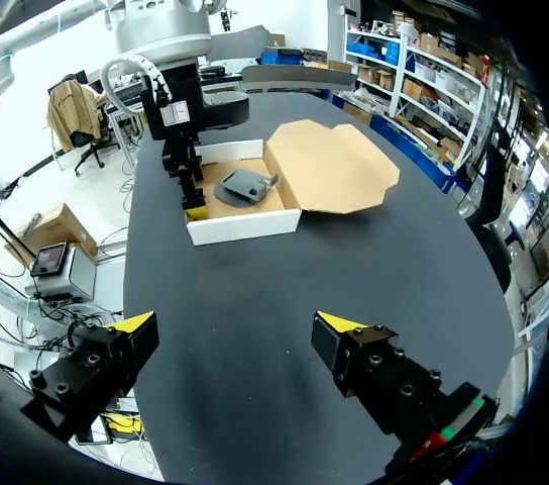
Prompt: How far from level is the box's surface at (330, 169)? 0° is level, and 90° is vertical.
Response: 11°

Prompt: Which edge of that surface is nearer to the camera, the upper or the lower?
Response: lower

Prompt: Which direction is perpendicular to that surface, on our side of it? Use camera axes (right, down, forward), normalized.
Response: [-0.08, -0.52, -0.85]

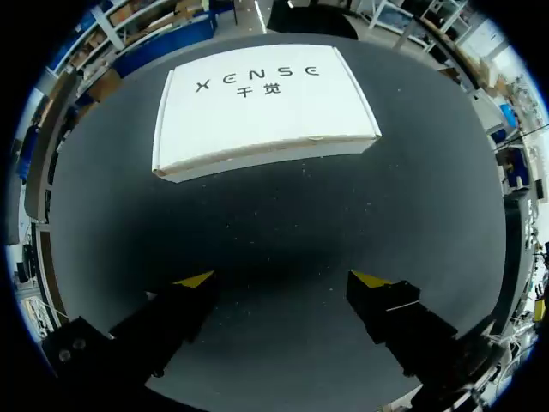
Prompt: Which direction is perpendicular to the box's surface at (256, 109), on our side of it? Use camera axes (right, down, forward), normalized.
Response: [0.00, -0.12, -0.99]

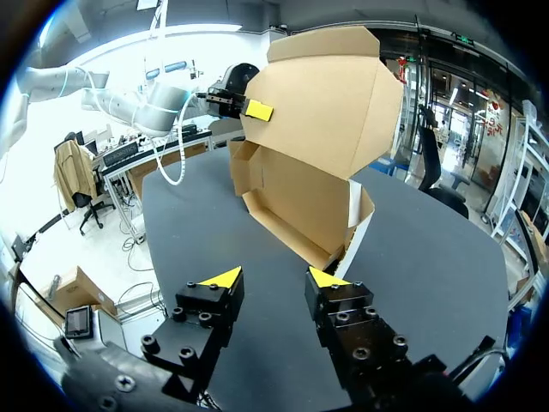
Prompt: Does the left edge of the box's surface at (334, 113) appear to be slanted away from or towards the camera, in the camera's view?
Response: away

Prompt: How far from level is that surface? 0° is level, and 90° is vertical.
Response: 72°

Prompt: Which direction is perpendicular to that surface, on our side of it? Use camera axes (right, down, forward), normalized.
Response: [-0.76, 0.08, -0.64]

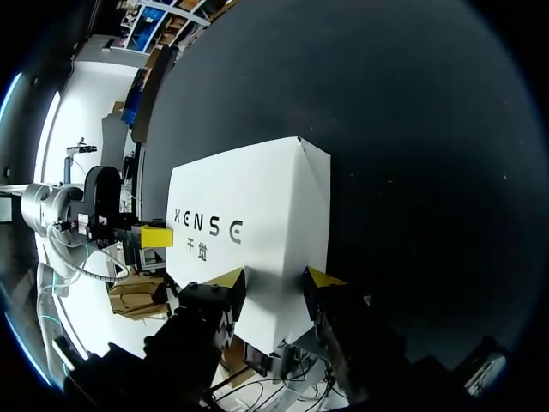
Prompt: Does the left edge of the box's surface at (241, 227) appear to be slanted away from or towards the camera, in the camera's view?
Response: away

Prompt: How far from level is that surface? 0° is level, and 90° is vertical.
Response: 4°

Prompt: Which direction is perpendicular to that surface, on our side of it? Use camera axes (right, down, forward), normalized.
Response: [-0.61, -0.09, -0.78]

